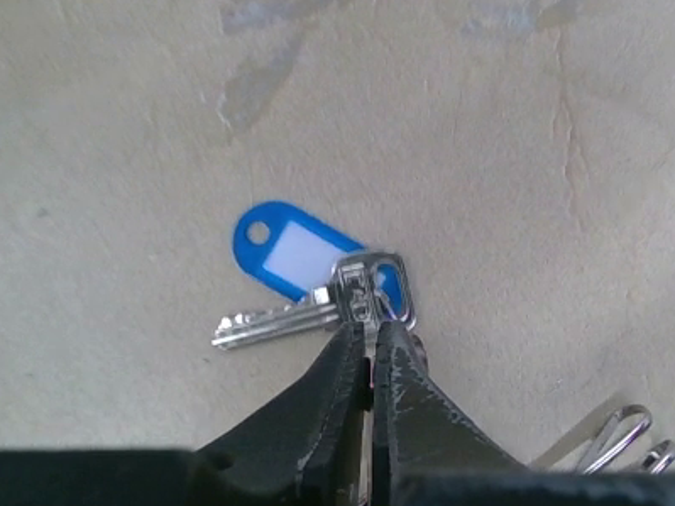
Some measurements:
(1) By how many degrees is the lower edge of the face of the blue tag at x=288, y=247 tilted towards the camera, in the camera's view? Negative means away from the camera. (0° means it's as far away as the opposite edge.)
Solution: 7
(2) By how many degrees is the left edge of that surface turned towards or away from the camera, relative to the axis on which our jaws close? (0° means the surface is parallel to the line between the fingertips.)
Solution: 8° towards
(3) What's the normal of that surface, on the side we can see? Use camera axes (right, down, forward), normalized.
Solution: (0.05, -0.12, -0.99)
